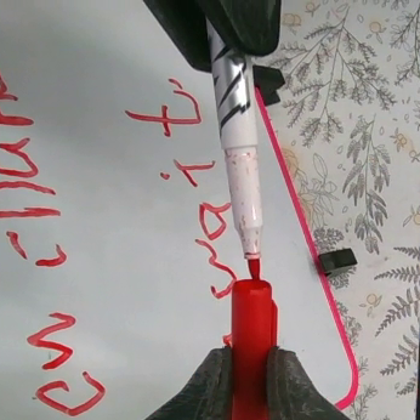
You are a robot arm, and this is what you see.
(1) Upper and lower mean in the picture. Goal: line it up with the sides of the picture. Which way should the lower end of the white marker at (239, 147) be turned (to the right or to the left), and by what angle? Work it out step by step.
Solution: Ends: lower (254, 259); upper (224, 21)
Result: Turn it left by 7 degrees.
